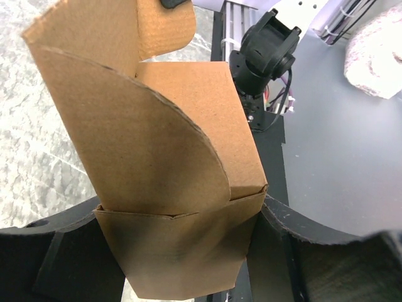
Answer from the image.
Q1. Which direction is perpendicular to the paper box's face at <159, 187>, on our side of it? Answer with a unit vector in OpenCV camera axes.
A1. (0.12, 0.66, -0.74)

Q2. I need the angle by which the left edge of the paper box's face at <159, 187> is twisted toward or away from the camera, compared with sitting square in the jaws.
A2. toward the camera by 7°

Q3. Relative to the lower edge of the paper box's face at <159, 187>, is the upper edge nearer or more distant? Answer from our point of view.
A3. nearer

